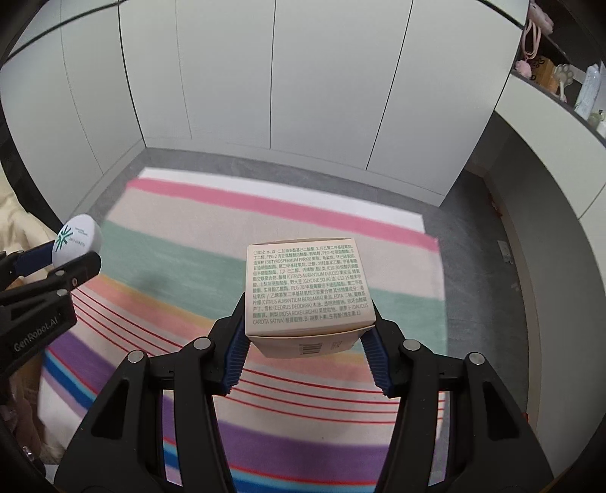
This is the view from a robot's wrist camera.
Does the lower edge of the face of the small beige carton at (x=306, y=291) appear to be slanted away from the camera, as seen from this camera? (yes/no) no
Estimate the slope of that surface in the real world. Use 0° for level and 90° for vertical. 5°
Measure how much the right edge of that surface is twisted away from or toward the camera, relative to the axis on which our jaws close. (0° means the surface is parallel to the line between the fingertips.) away by 1°
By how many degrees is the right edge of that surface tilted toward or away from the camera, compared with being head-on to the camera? away by 2°
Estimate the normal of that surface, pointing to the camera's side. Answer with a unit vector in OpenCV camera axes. [0.01, -0.56, -0.83]
